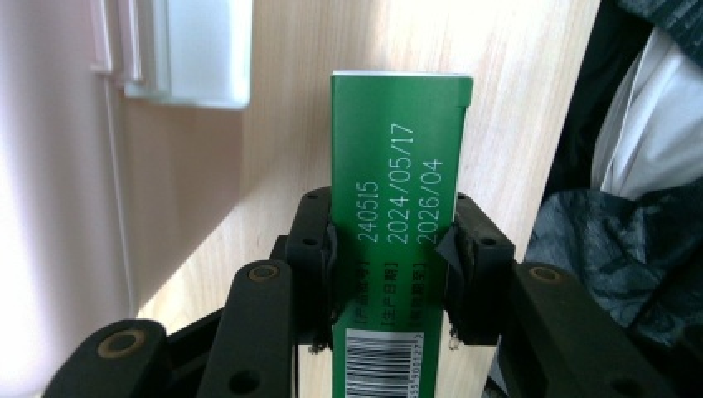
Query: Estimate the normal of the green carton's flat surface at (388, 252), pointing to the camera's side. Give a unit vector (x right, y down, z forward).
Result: x=-0.03, y=0.26, z=-0.96
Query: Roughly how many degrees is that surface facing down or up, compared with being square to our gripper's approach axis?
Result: 3 degrees up.
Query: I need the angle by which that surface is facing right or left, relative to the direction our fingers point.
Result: 2 degrees left.
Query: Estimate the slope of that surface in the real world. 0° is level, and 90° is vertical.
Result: 3 degrees.
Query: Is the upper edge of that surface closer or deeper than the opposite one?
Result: Closer.
